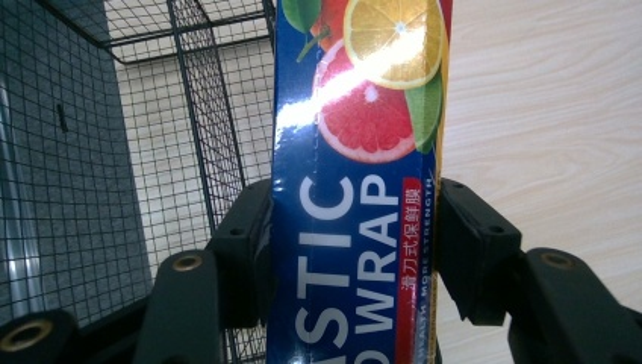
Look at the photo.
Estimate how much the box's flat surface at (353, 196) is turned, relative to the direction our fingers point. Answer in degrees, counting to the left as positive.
6
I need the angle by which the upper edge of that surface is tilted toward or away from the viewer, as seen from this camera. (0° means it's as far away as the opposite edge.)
0°
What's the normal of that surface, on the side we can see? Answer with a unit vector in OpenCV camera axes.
(-0.10, -0.04, -0.99)
